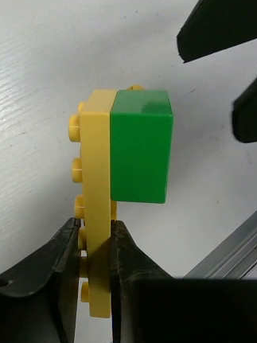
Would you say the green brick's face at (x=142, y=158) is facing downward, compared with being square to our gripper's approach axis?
No.
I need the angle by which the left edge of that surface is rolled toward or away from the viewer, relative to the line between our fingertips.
7° away.
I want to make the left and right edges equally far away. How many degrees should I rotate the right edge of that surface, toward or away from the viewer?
Turn it 2° away from the viewer.
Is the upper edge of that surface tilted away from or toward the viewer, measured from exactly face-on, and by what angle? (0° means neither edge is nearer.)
24° toward.
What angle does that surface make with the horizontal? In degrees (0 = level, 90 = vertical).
43°.
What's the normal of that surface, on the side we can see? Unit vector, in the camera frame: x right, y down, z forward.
(-0.07, 0.44, -0.90)
